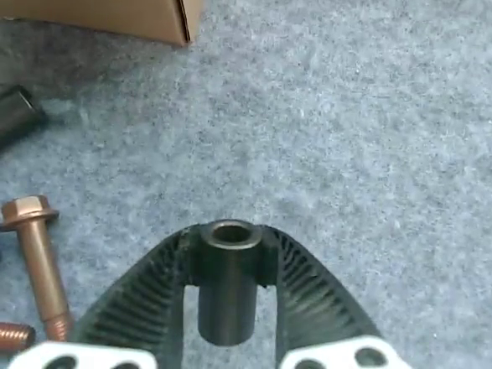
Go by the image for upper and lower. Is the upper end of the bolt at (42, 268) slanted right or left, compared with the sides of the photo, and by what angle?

16 deg left

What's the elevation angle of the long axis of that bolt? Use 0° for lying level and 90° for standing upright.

7 deg

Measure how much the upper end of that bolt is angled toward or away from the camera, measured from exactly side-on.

0 deg

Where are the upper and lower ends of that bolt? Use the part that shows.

(22, 197) and (63, 341)

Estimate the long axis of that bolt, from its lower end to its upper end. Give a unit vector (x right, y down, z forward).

[-0.32, -0.95, 0.04]

